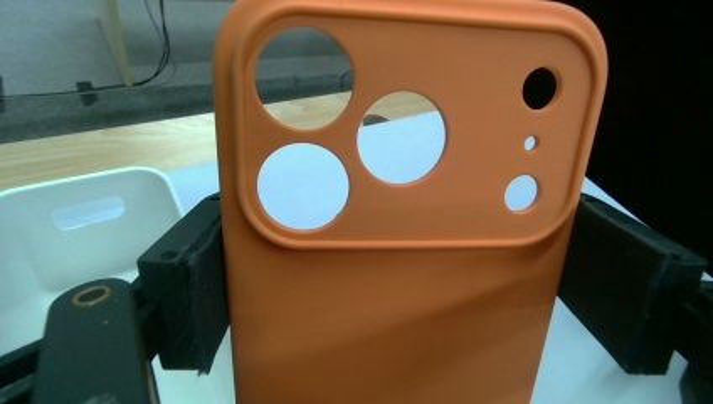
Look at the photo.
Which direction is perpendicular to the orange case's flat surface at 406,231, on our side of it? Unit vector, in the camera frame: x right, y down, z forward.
[0.11, 0.31, -0.95]
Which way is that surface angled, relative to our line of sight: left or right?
right
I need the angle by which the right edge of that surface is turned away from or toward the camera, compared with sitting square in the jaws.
away from the camera by 6 degrees
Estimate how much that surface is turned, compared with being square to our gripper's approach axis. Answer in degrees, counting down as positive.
1
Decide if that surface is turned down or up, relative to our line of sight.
down
